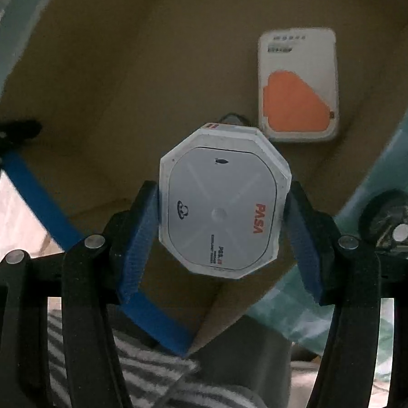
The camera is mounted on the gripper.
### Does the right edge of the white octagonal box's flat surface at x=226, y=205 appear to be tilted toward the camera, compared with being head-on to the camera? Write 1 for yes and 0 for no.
1

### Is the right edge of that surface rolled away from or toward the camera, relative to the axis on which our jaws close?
Toward

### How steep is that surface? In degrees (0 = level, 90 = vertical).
7 degrees

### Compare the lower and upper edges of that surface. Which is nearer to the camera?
Upper

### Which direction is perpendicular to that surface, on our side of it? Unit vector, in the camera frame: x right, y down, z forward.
(-0.21, 0.31, -0.93)

